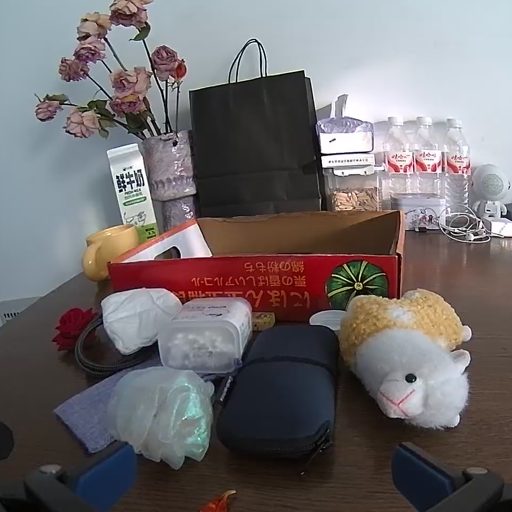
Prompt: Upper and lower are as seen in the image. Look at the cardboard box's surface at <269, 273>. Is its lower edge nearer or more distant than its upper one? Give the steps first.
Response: Normal (right, down, forward): (-0.32, 0.33, -0.89)
Result: more distant

